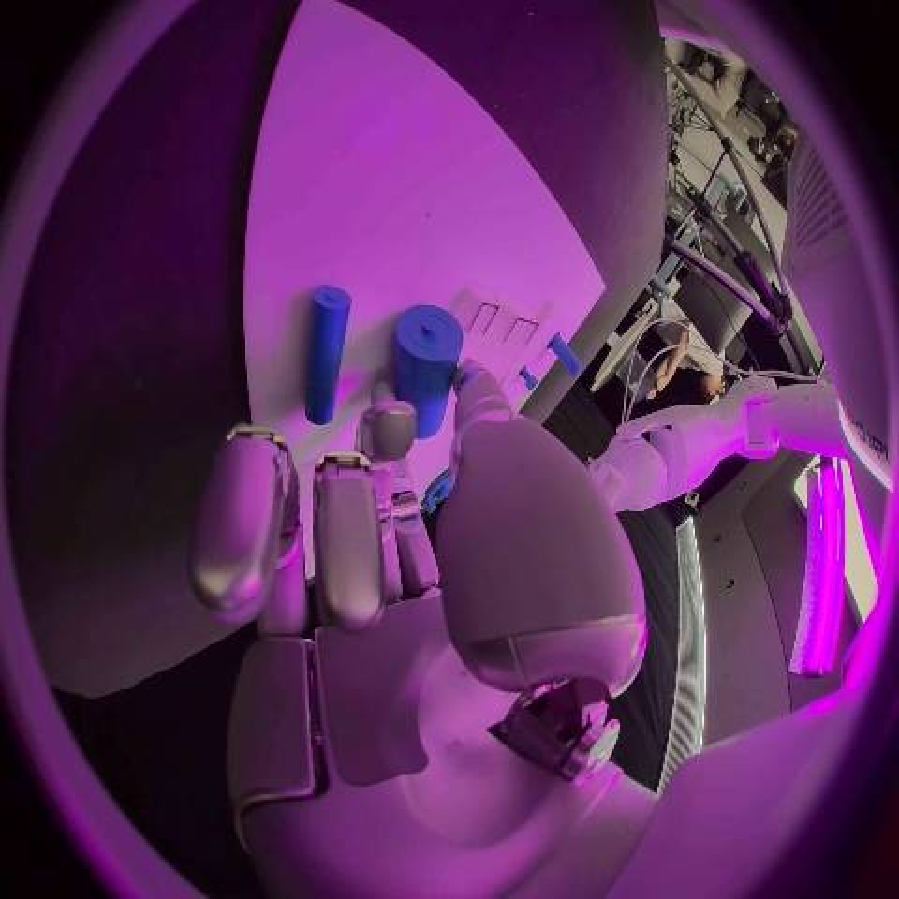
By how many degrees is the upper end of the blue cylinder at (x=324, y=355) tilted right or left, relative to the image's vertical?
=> 8 degrees right
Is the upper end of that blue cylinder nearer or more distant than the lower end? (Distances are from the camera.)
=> nearer
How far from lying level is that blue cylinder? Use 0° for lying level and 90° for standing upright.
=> 1 degree
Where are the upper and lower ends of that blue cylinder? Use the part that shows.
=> (x=335, y=287) and (x=317, y=424)
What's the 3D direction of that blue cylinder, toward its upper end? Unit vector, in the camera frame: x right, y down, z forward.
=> (0.44, -0.62, -0.65)
